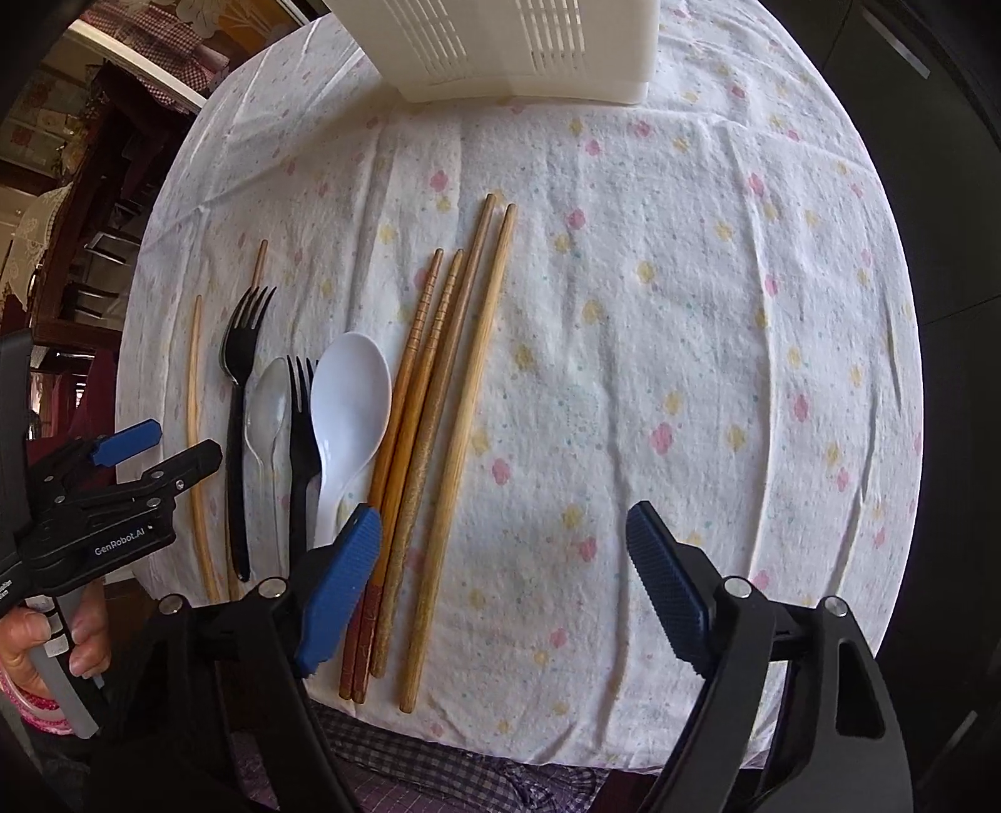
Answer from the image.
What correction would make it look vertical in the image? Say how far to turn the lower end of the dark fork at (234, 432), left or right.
turn it right by 1 deg
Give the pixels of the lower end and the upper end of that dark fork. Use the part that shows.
(243, 581) and (250, 284)
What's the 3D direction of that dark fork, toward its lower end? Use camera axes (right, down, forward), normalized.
x=-0.14, y=0.99, z=0.07
